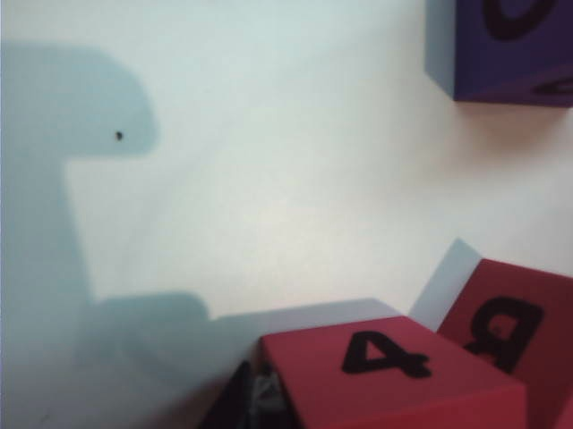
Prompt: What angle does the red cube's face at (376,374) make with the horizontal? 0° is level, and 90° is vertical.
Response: 90 degrees

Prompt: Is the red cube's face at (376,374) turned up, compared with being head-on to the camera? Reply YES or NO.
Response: YES

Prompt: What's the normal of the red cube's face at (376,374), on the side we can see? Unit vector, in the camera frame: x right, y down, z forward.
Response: (-0.05, -1.00, -0.06)

